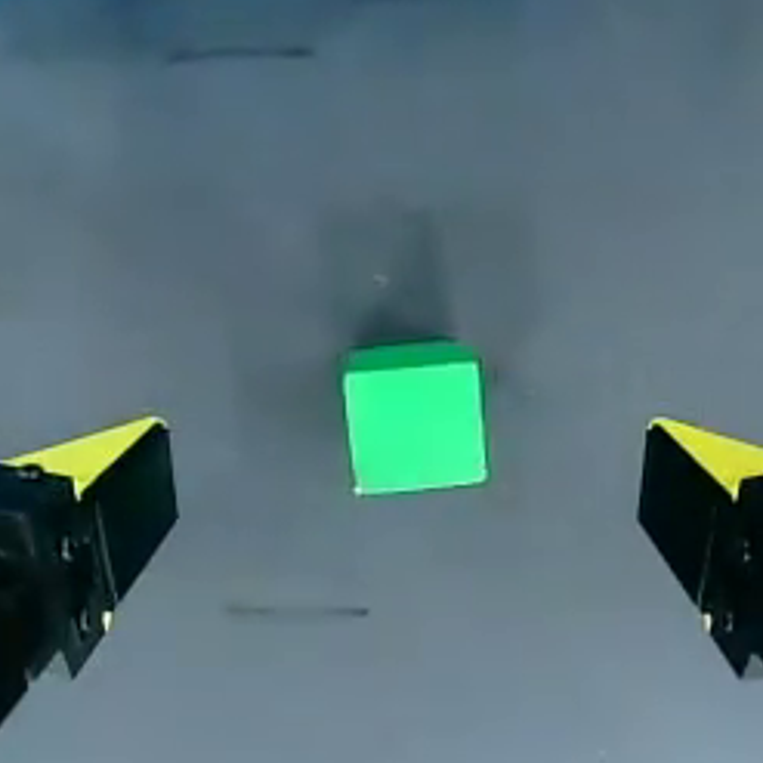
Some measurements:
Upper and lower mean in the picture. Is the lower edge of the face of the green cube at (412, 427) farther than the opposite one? Yes
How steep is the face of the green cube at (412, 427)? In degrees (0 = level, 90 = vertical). 1°
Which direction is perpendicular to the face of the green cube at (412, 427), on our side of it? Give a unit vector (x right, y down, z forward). x=-0.01, y=0.21, z=-0.98
